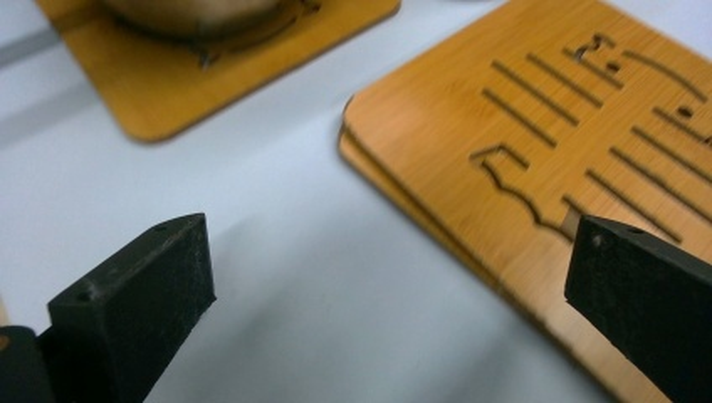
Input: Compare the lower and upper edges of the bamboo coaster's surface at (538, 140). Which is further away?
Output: The upper edge
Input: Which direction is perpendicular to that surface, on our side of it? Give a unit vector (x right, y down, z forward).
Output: [0.01, -0.46, -0.89]
